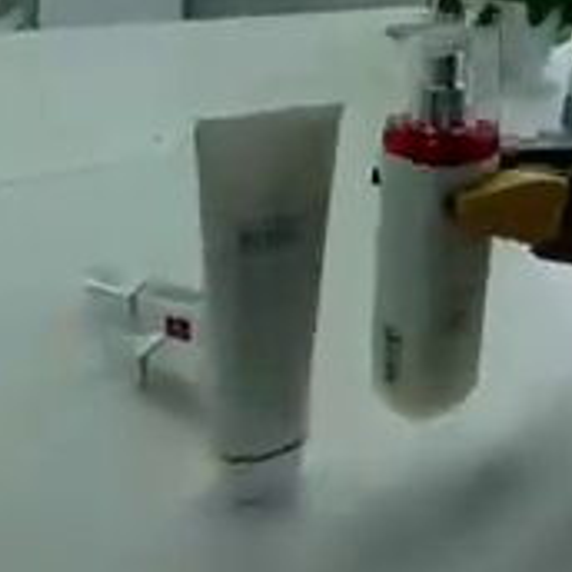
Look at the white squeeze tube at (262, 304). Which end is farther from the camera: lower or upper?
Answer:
lower
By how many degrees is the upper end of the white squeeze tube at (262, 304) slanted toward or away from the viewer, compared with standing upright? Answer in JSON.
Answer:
{"direction": "away", "degrees": 2}
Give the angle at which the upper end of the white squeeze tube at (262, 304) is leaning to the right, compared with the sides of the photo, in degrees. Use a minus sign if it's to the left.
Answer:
1
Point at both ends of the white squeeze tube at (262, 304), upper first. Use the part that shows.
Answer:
(269, 104) and (259, 501)
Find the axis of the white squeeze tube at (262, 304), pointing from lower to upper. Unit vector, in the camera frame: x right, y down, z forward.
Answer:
x=0.04, y=-0.87, z=-0.49
